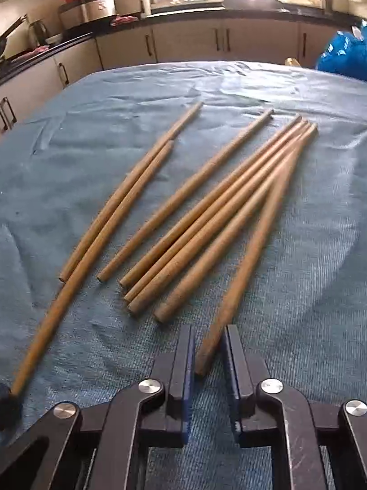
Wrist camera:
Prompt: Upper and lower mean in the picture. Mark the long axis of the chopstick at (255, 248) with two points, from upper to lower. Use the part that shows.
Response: (307, 120) and (195, 373)

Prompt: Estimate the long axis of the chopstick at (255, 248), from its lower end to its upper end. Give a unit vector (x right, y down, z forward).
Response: (0.47, -0.73, 0.50)

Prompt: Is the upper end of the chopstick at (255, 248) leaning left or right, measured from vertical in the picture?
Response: right

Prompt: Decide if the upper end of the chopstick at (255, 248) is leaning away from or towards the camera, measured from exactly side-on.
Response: away

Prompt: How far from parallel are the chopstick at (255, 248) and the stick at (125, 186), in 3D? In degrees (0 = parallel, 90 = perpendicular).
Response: 6°

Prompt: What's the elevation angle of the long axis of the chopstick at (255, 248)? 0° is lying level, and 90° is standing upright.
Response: 0°

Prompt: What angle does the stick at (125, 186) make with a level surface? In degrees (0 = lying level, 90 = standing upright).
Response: 0°

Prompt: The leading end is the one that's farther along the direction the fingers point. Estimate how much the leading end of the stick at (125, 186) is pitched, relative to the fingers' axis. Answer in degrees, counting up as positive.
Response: 41

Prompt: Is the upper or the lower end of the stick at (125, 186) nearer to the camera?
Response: lower

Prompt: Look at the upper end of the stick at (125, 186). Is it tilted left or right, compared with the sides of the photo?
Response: right

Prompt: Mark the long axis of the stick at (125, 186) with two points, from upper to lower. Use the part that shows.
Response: (201, 100) and (60, 280)

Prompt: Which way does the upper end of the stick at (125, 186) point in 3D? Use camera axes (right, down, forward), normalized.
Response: (0.37, -0.75, 0.55)

